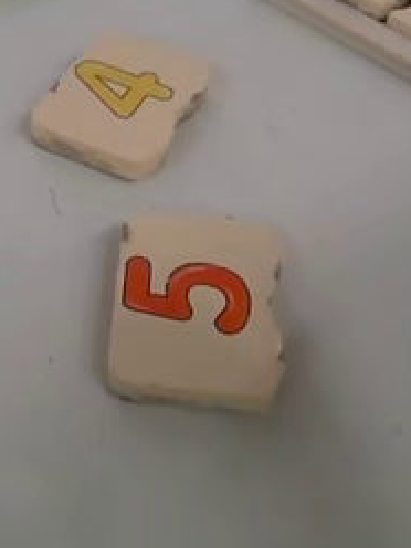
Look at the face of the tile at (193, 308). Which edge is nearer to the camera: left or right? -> Left
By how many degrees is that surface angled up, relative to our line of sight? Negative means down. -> 37
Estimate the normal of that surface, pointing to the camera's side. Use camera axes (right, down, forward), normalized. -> x=0.15, y=-0.62, z=-0.77
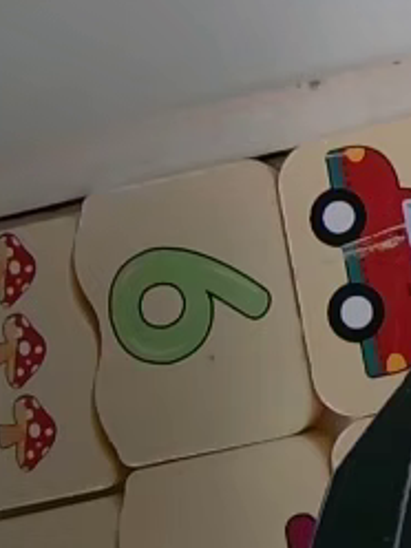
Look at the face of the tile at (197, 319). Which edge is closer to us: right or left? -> Right
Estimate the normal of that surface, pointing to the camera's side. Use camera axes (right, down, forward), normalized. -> x=-0.45, y=-0.04, z=-0.89
